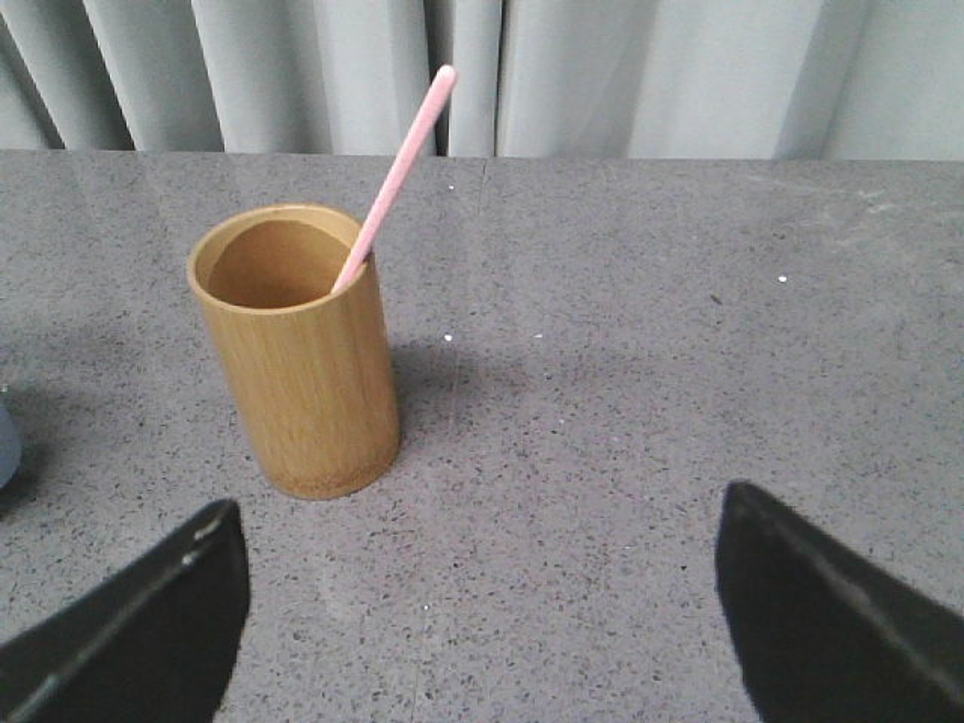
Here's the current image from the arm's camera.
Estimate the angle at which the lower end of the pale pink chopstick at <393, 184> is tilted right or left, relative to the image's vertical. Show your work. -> Ends: lower <336, 295>; upper <451, 66>
Result: Left by 27 deg.
